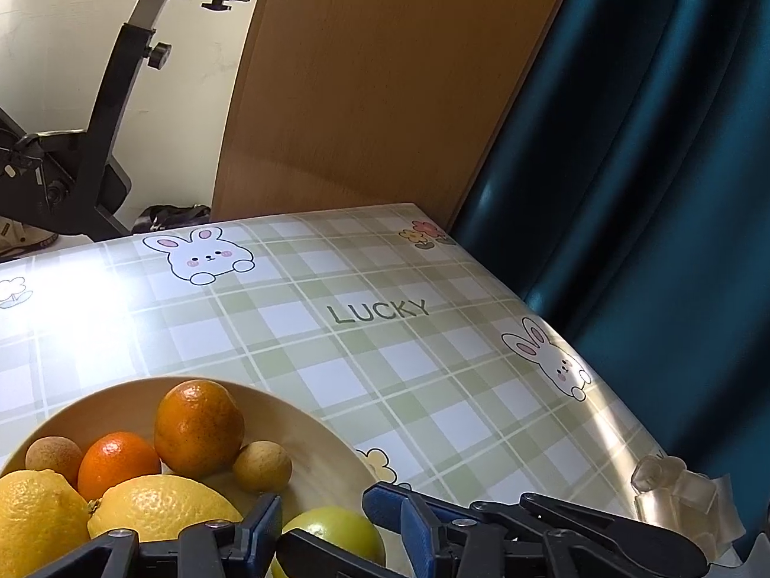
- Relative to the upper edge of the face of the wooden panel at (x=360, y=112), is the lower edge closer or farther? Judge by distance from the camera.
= Farther.
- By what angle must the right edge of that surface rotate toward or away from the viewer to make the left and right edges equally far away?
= Turn it toward the viewer by 6°.
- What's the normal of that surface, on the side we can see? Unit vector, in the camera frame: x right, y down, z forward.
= [0.13, 0.62, -0.78]
